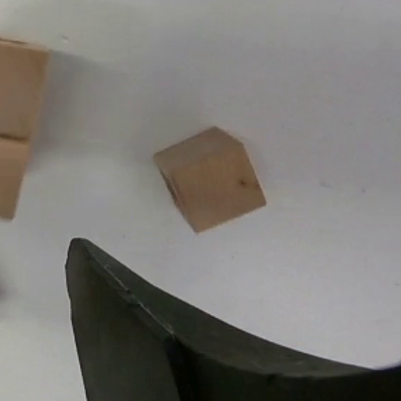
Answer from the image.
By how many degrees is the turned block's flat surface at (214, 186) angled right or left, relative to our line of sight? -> 17° right
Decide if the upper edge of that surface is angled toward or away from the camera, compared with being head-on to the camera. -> toward the camera
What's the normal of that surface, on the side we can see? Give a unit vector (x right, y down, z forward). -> x=0.26, y=0.32, z=-0.91
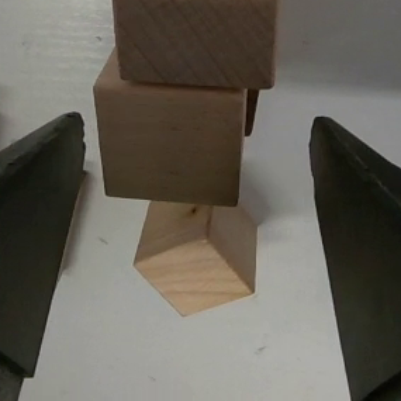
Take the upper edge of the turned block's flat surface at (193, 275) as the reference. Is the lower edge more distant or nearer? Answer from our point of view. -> more distant
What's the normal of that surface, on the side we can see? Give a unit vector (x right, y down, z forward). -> x=-0.13, y=0.67, z=-0.73
